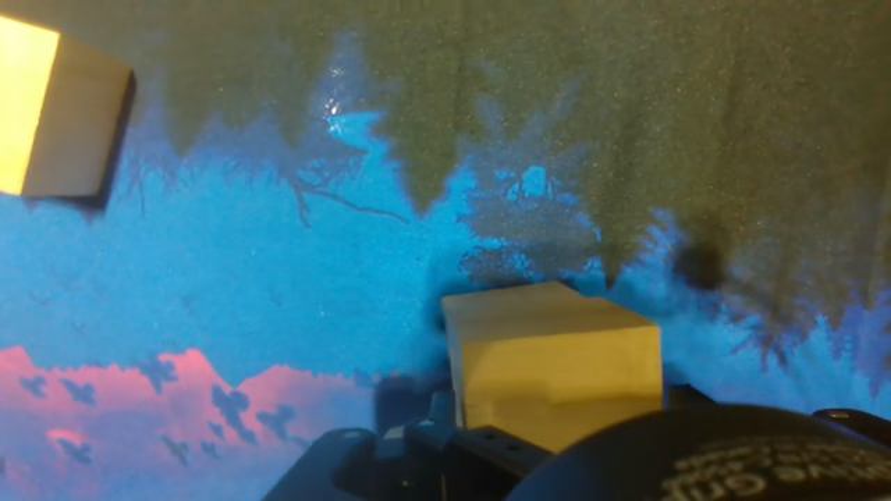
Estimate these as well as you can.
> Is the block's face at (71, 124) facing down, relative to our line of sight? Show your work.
Normal (right, down, forward): x=0.96, y=0.27, z=0.10
Result: yep
